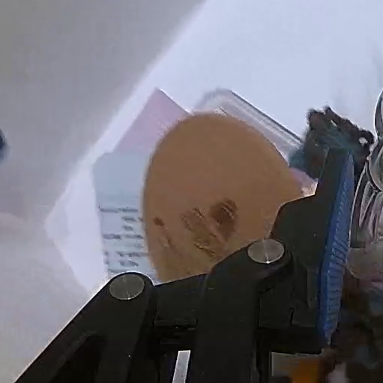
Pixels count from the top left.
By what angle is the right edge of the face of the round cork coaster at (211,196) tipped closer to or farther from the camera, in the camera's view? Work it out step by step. Normal (right, down, forward): x=-0.72, y=0.02, z=-0.70
Result: Closer to the camera by 43°
